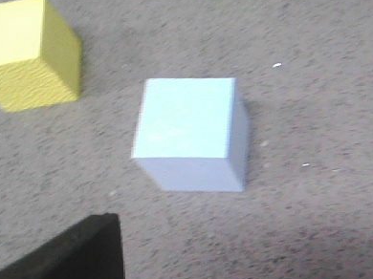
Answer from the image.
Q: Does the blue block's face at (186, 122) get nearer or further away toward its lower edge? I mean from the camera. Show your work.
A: Normal (right, down, forward): [-0.26, -0.45, -0.85]
Result: nearer
